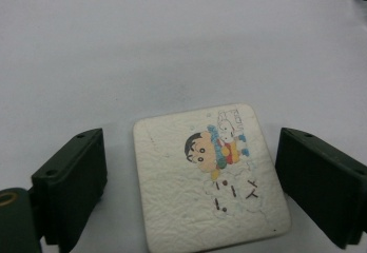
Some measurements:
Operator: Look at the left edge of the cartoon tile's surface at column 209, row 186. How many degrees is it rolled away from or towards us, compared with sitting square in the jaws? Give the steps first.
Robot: Normal (right, down, forward): x=0.08, y=-0.34, z=-0.94
Line between the fingertips: x=1.00, y=0.00, z=0.05
Result: towards by 2 degrees
